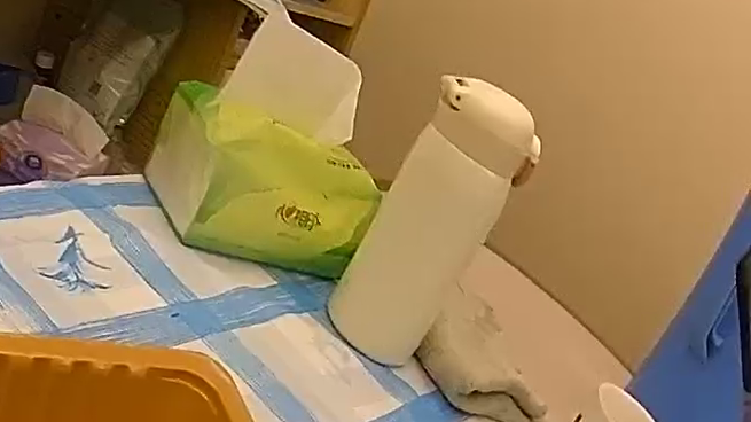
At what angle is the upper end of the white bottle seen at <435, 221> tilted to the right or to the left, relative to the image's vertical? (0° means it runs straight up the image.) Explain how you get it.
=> Ends: upper <503, 90>; lower <357, 348>
Result: to the right by 29°
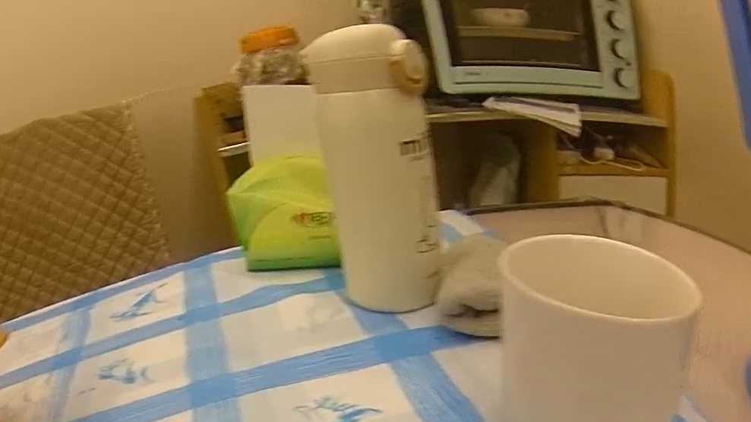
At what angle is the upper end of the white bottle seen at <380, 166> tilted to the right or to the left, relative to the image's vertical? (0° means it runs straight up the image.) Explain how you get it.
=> Ends: upper <358, 25>; lower <394, 311>
Result: to the left by 7°
